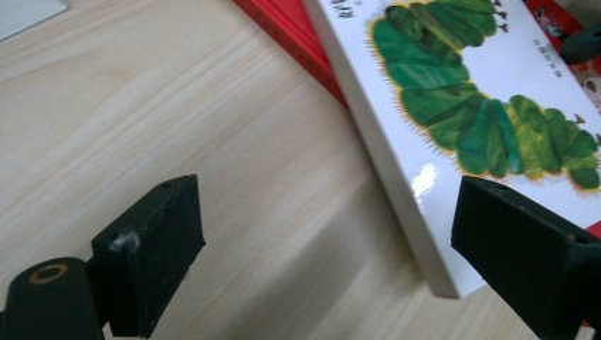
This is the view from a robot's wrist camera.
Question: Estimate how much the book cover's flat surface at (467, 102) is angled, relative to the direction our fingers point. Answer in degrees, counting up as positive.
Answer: 36

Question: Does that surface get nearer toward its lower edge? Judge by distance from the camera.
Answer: Yep

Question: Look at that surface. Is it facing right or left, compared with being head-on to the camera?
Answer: Right

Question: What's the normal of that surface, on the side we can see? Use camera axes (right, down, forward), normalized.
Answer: (0.21, -0.32, -0.93)

